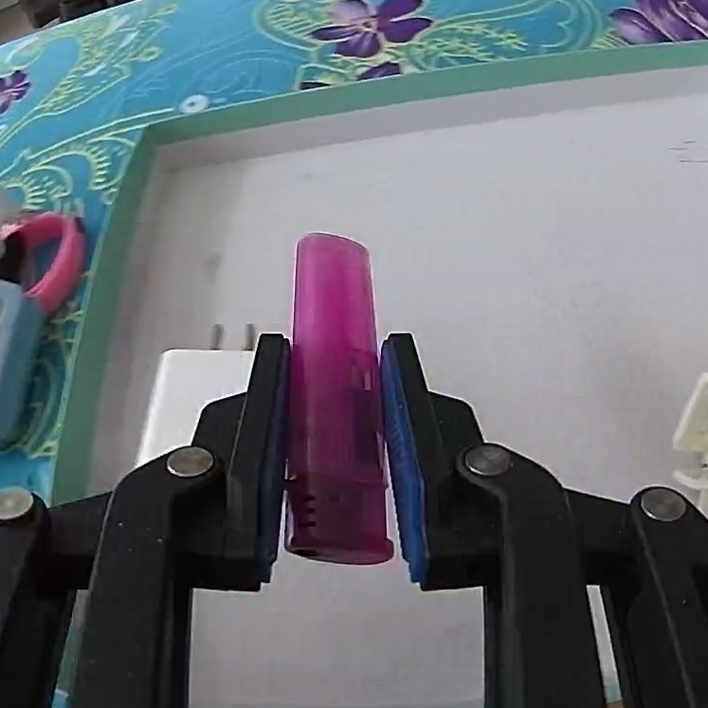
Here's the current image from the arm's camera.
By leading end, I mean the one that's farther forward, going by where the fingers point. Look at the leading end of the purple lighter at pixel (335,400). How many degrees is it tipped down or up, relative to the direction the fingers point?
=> 30 deg up.
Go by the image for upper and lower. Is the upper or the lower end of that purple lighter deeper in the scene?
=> The upper end.
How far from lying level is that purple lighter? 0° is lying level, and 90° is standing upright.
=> 5 deg.
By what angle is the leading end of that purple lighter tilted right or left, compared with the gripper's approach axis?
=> 1 deg right.
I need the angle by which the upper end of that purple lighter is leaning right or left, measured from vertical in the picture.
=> 0 deg.
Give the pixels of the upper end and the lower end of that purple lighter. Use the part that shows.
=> (335,233) and (334,566)
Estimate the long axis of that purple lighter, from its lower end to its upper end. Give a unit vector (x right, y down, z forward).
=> [-0.02, -0.86, 0.50]
